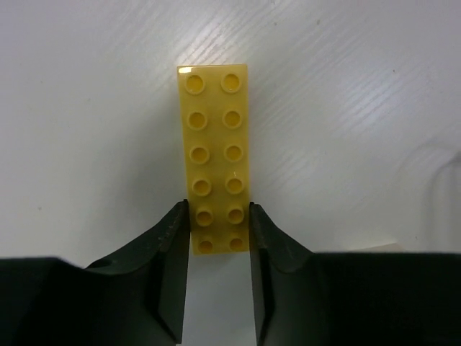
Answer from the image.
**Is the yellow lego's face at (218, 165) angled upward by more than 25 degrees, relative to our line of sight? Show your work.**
Normal (right, down, forward): x=0.08, y=0.28, z=-0.96
Result: no

